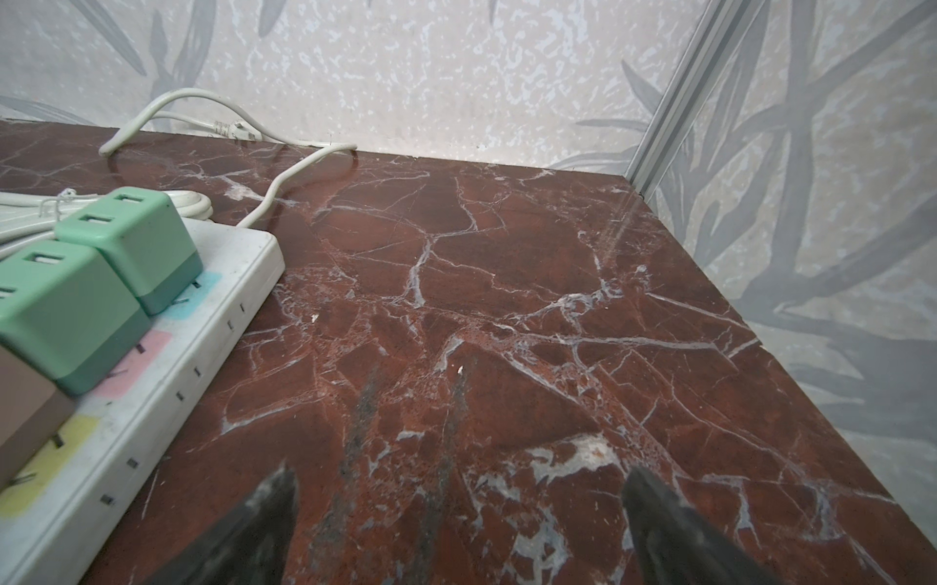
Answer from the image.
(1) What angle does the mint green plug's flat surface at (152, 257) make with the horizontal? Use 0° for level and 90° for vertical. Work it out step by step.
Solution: Normal (right, down, forward): [0.99, 0.14, 0.06]
Up: [0.15, -0.70, -0.70]
Result: 89°
